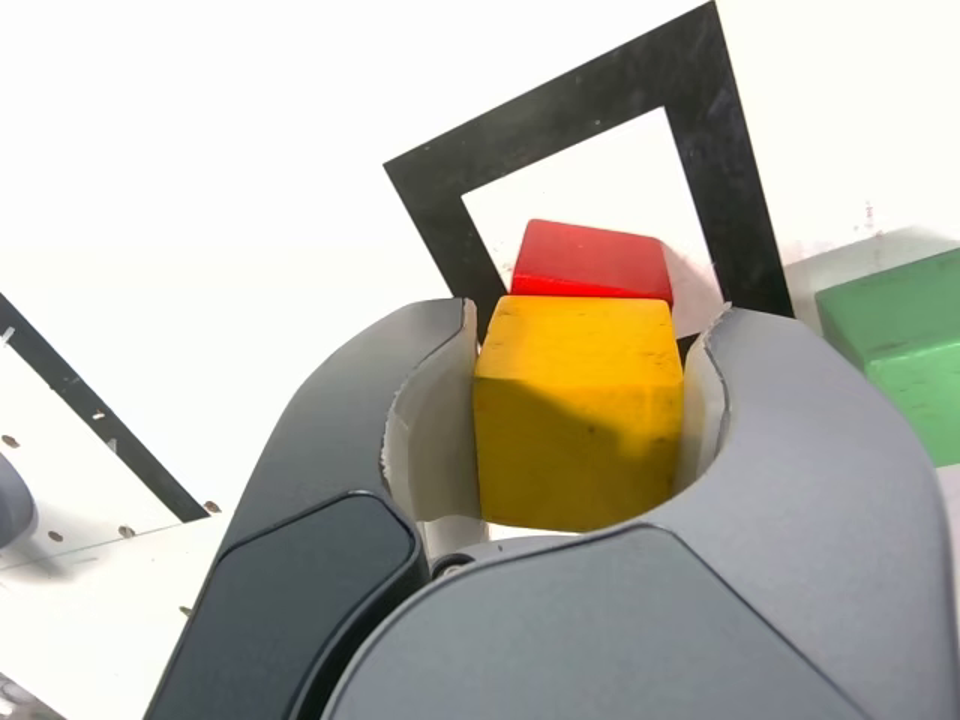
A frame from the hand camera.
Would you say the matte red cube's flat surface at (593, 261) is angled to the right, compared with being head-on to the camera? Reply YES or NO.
YES
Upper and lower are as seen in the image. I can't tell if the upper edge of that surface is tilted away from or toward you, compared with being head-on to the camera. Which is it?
away
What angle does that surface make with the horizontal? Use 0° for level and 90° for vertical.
90 degrees
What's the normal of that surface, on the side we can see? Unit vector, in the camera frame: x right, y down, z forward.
x=0.10, y=-0.82, z=-0.56
